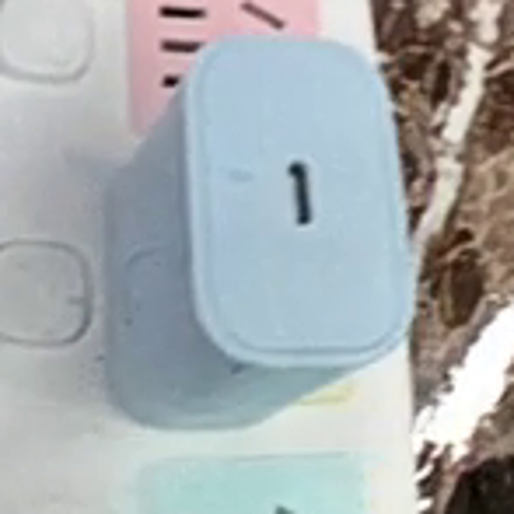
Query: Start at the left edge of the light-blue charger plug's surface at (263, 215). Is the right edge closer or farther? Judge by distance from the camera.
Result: Farther.
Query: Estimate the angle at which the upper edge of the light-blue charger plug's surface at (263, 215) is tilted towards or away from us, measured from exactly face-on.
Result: 20° away.
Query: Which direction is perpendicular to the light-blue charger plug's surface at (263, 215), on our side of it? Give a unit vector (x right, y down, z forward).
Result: (0.32, -0.29, -0.90)
